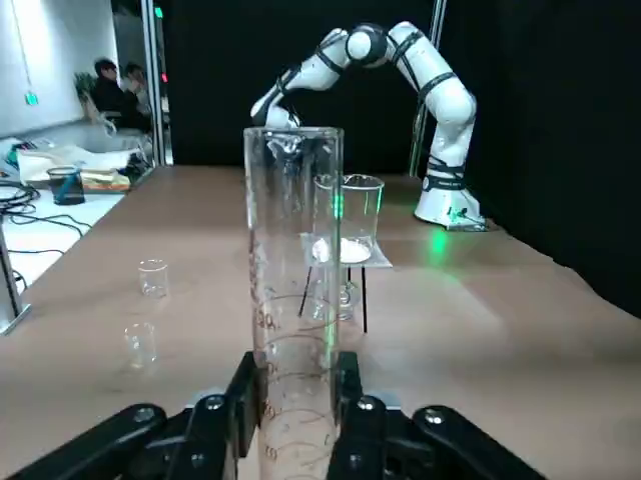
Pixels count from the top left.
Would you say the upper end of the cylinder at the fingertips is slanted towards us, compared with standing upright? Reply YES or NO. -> NO
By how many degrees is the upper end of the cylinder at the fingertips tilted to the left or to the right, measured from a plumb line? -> left by 5 degrees
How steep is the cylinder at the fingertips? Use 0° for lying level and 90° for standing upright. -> 79 degrees
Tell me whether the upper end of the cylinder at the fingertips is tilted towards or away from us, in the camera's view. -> towards
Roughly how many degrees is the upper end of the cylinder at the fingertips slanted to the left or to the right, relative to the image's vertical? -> left by 3 degrees
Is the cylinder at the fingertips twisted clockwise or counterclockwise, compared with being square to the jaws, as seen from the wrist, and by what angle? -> CCW by 1 degree
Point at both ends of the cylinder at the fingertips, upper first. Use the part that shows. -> (287, 128) and (303, 479)
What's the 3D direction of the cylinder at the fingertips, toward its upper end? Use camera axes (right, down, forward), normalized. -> [-0.03, -0.98, -0.22]
